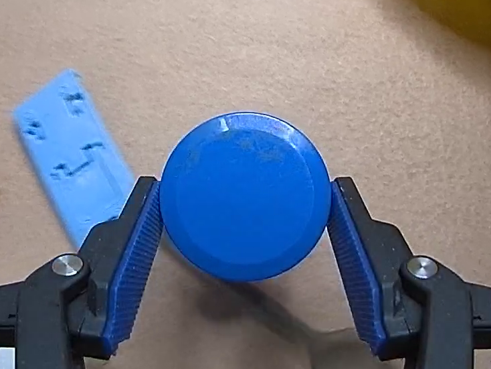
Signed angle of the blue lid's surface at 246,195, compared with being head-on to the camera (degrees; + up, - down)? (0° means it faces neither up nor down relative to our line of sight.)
-2

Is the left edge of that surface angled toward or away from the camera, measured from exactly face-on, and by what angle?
away by 3°

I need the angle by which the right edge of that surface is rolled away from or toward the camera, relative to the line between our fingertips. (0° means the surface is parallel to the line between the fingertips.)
toward by 3°

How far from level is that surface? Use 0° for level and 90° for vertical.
11°

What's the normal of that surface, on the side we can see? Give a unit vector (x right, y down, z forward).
x=-0.05, y=0.01, z=-1.00

